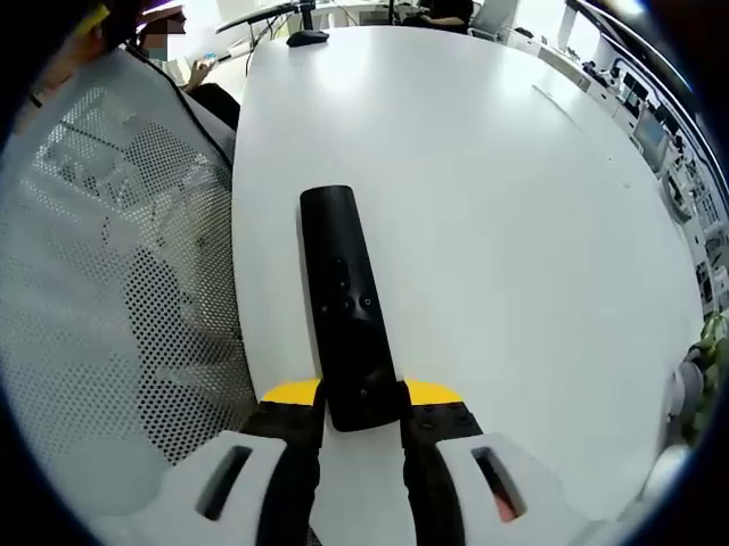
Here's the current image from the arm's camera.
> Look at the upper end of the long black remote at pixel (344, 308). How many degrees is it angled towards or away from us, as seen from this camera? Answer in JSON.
{"direction": "away", "degrees": 17}
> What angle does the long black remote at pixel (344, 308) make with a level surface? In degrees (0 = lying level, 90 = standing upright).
0 deg
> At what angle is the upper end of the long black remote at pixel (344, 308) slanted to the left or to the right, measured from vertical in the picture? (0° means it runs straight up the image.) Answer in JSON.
{"direction": "left", "degrees": 8}
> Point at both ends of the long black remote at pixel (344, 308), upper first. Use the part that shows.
(329, 186) and (364, 429)
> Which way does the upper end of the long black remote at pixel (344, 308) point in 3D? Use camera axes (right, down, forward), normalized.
x=-0.16, y=-0.92, z=0.35
